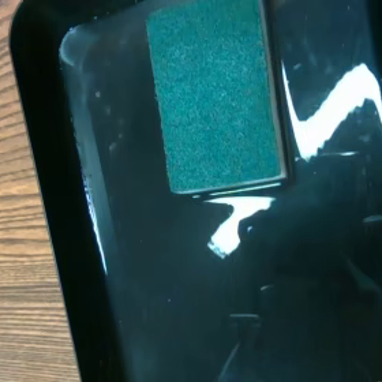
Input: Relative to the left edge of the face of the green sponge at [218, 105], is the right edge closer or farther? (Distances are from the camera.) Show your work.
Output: Normal (right, down, forward): [-0.28, 0.04, -0.96]
Result: closer
